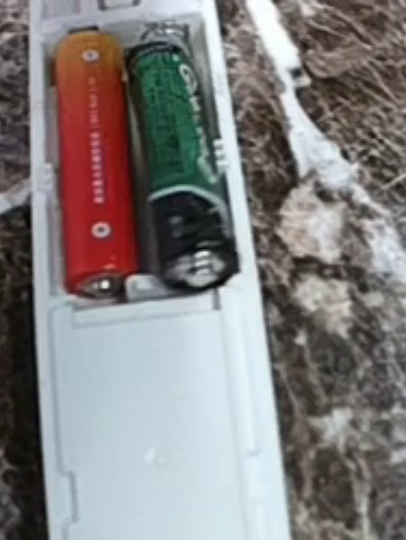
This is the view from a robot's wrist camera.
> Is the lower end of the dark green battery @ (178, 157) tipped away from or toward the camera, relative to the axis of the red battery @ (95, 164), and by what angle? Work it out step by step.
Ends: lower (206, 288); upper (148, 26)
Axis, upper to lower (right, down, forward): [0.18, 0.86, -0.48]
Other ends: lower (105, 296); upper (86, 31)
Other axis, upper to lower: [0.12, 0.90, -0.41]
Result: Toward the camera by 4 degrees.
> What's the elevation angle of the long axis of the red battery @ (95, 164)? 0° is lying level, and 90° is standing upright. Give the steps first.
Ends: lower (105, 296); upper (86, 31)
Axis, upper to lower (right, down, forward): [0.12, 0.90, -0.41]
Up: [-0.05, -0.40, -0.92]
Result: 1 degree.
